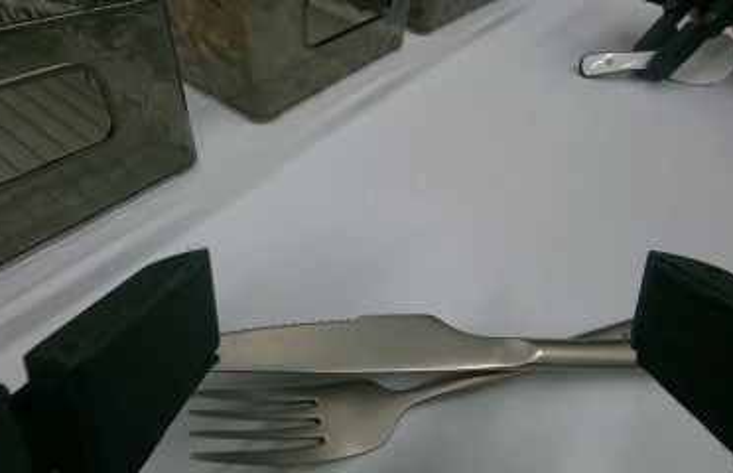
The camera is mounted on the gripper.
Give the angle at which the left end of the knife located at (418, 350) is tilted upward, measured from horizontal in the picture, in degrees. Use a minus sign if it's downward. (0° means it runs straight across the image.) 2
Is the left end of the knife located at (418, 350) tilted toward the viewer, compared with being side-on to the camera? Yep
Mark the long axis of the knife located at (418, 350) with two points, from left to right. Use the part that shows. (216, 343) and (635, 356)
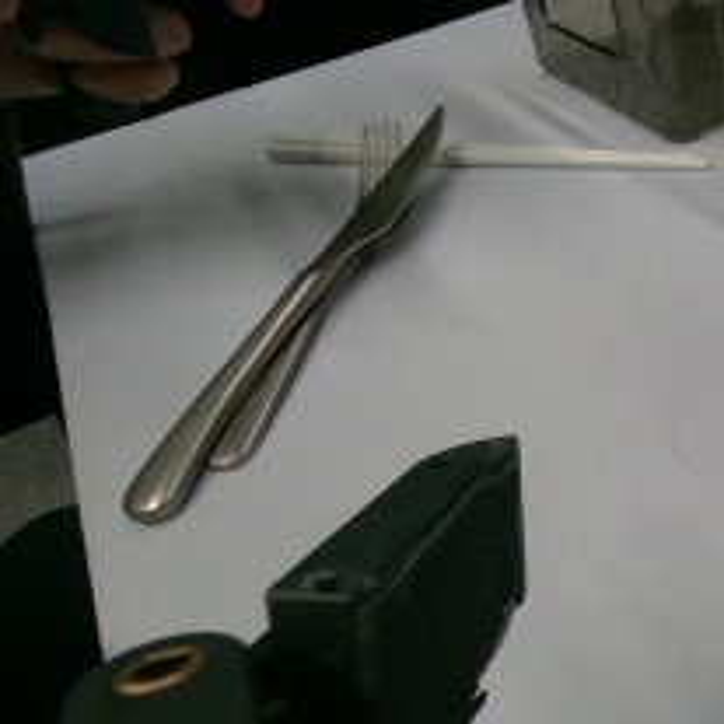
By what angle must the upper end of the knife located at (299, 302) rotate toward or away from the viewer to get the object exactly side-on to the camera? Turn it 34° toward the viewer
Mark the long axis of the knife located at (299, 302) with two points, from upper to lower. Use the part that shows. (454, 117) and (124, 512)
